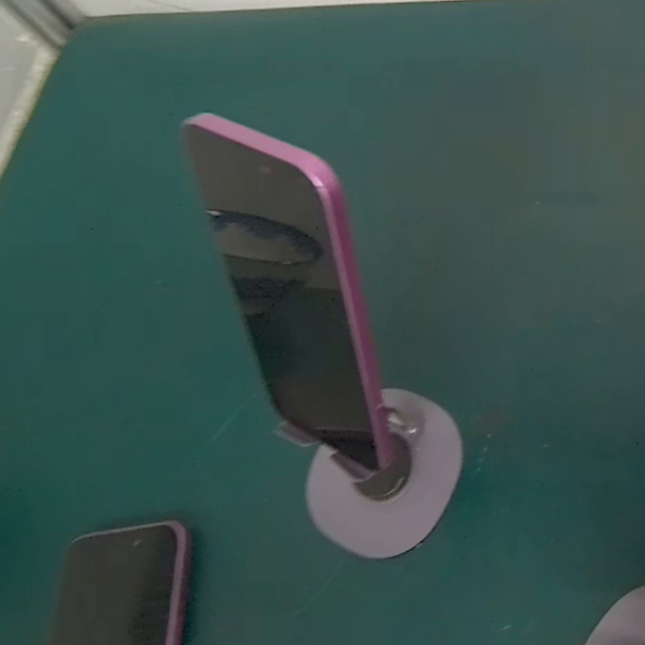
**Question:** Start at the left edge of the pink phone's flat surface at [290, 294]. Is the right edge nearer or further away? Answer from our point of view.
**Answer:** nearer

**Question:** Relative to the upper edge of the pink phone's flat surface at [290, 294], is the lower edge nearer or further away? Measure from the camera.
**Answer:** further away

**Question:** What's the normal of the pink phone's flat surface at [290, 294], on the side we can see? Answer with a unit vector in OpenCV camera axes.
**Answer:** (-0.65, 0.58, -0.50)

